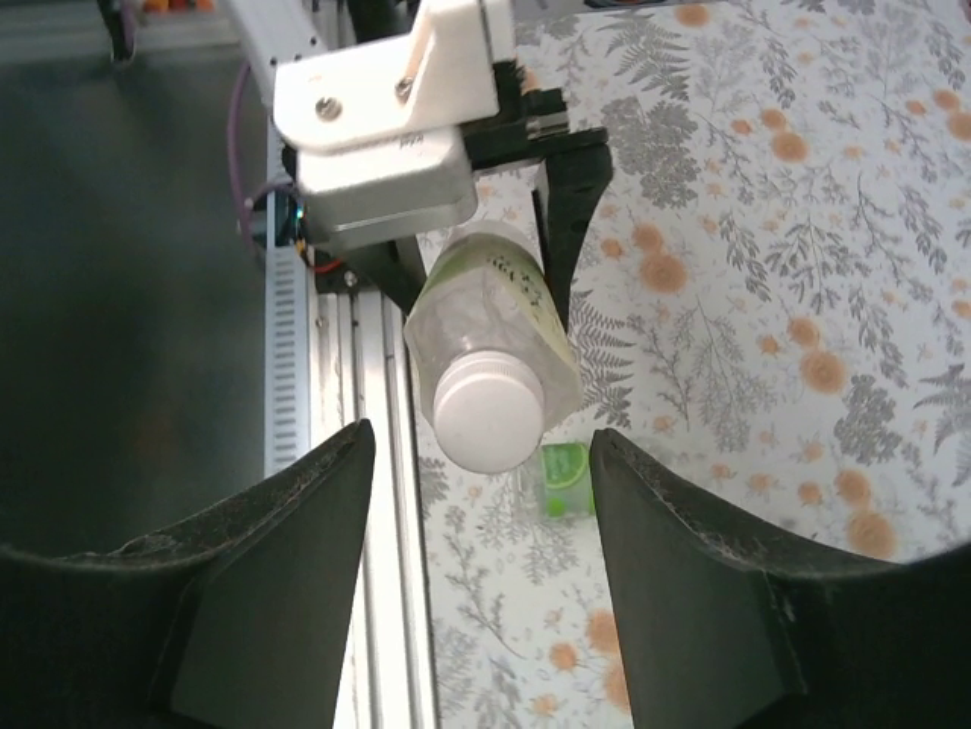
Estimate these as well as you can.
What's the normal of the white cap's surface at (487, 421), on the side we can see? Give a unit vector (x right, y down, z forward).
(0.03, 0.28, -0.96)
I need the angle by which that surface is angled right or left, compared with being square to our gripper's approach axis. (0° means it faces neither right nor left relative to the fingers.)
Right by 3°.
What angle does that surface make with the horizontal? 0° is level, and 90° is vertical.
38°.
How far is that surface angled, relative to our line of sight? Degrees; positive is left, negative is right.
-2
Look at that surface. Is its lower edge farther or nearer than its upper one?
Farther.
